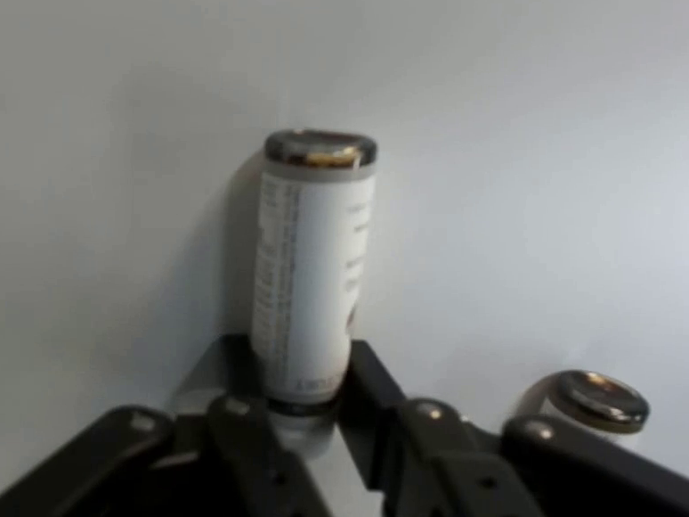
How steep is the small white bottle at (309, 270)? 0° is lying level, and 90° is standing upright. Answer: 3 degrees.
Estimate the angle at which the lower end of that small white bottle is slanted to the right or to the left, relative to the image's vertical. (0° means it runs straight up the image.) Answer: 4 degrees left.
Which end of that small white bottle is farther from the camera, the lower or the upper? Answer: Lower.
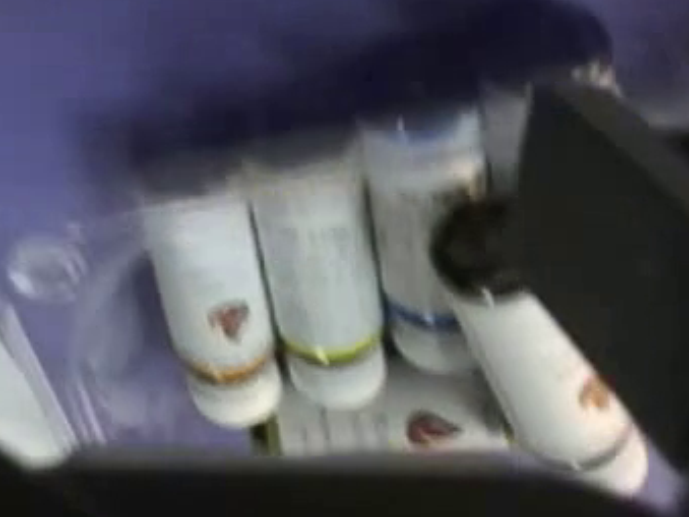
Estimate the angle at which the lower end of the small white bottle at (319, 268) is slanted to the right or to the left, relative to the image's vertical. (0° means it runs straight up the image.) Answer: 9 degrees right.
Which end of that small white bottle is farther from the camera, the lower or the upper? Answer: Lower.
